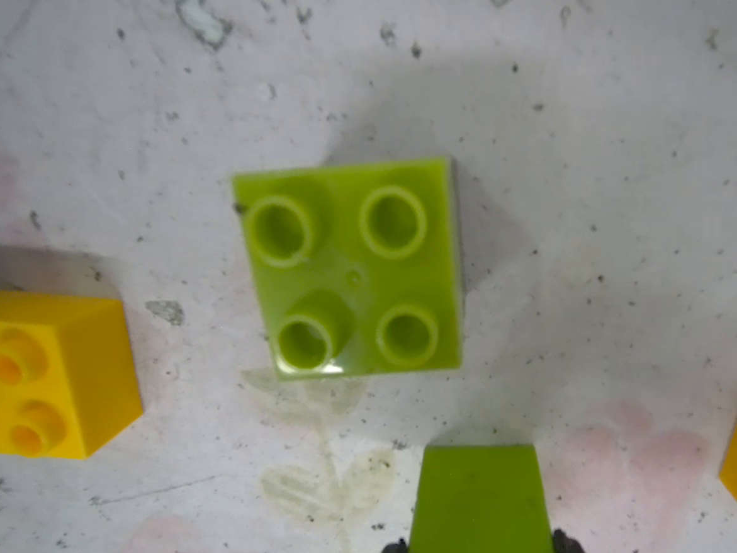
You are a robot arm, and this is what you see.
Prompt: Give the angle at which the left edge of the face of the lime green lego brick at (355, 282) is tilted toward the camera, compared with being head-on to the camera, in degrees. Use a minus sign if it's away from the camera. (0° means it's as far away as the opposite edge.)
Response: -17

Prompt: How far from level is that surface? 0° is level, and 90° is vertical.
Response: 4°

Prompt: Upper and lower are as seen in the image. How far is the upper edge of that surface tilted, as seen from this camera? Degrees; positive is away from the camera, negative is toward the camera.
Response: -12

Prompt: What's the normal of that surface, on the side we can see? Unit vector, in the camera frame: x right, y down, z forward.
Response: [-0.26, 0.19, -0.95]

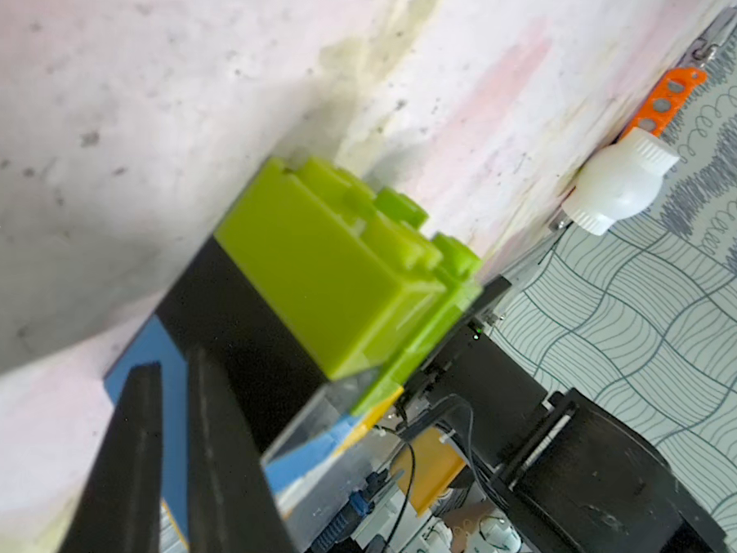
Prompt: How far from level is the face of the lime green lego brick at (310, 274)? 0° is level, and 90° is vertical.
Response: 85°

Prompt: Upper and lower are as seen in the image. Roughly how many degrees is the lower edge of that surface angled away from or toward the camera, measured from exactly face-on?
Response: Away by 1°

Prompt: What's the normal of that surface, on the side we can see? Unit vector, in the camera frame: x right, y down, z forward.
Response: [-0.19, 0.02, -0.98]

